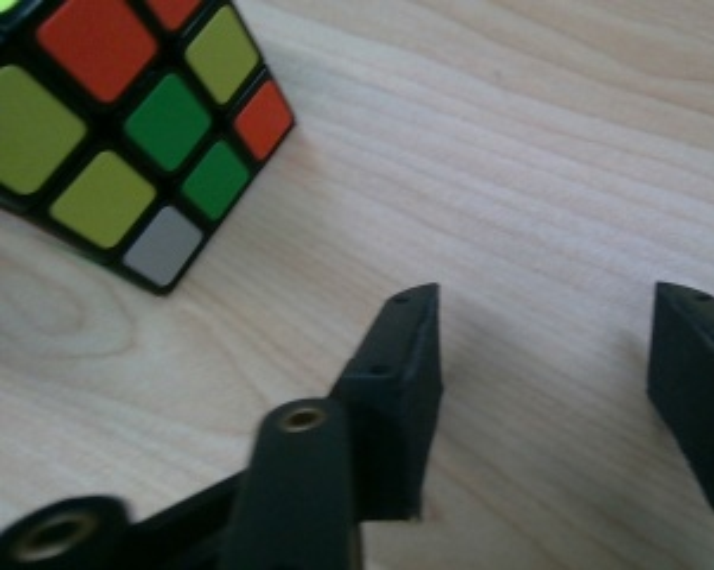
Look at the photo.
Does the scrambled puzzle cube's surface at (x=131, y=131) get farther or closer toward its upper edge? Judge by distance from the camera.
closer
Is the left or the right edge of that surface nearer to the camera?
the left edge
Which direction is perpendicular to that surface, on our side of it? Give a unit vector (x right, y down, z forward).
[0.80, 0.37, -0.47]
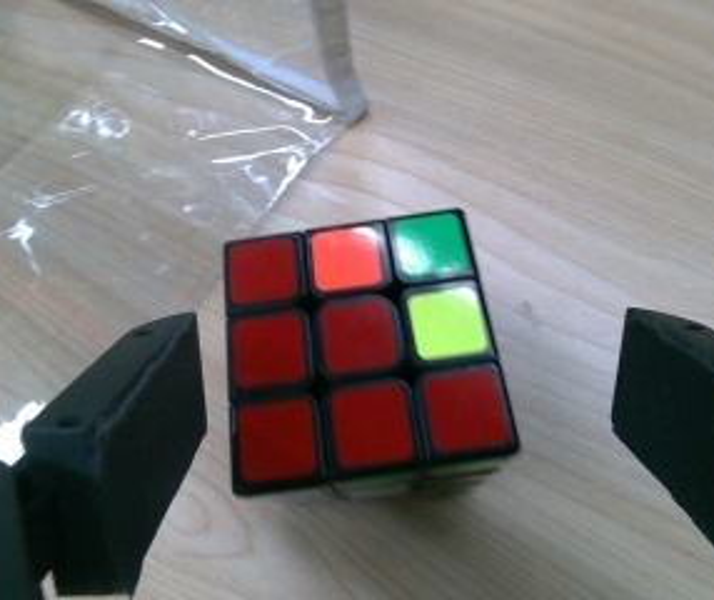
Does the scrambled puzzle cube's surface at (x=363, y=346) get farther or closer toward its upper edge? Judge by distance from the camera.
farther
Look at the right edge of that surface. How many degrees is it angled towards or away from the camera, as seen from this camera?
towards the camera by 4°
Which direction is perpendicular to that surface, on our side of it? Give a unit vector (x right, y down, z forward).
[-0.07, -0.40, -0.92]
